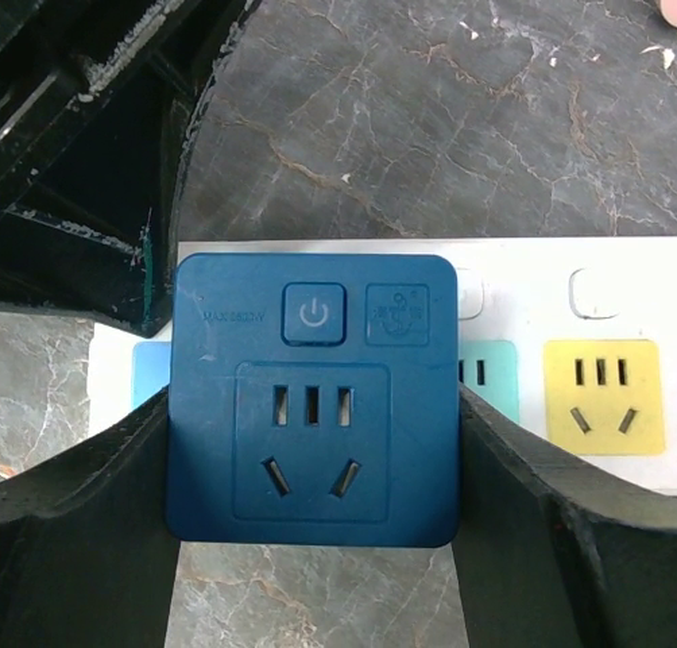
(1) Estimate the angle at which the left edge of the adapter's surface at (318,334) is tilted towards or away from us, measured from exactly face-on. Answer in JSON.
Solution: {"direction": "away", "degrees": 2}
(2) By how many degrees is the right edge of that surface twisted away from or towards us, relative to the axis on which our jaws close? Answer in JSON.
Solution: {"direction": "towards", "degrees": 1}
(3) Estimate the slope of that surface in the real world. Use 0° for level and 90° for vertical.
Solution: 3 degrees
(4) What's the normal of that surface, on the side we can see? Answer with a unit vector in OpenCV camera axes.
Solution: (0.01, -0.17, -0.99)
